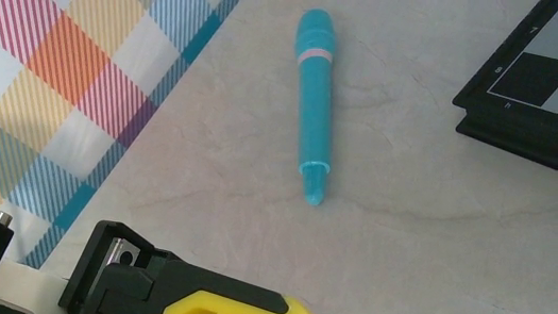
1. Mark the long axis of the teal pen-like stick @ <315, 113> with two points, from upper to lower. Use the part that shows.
<314, 9> and <315, 204>
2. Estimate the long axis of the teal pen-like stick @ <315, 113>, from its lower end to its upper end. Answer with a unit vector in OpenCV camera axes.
(0.01, -0.86, 0.51)
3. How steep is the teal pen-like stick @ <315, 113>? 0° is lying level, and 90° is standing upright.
4°
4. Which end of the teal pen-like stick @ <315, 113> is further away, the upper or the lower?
The upper end
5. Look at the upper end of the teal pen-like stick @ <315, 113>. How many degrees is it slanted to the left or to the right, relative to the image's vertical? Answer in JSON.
{"direction": "none", "degrees": 0}
